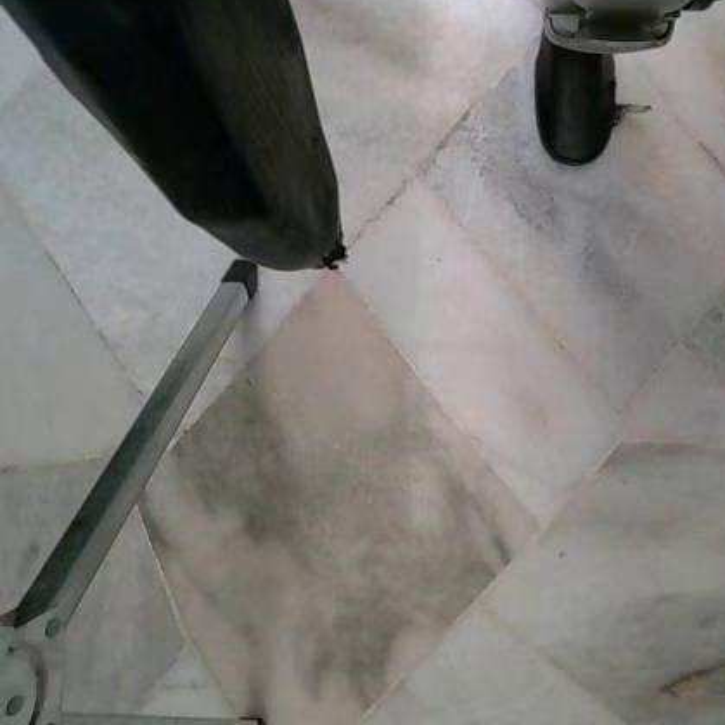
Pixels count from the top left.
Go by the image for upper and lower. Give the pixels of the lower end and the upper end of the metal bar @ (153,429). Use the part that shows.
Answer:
(31,629) and (251,263)
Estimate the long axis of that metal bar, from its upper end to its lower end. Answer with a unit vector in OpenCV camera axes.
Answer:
(-0.17, 0.63, -0.76)
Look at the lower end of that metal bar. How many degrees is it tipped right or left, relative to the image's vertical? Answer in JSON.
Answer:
{"direction": "left", "degrees": 31}
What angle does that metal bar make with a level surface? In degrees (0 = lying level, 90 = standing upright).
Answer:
58 deg
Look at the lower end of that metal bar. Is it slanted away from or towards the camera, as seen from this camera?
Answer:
towards
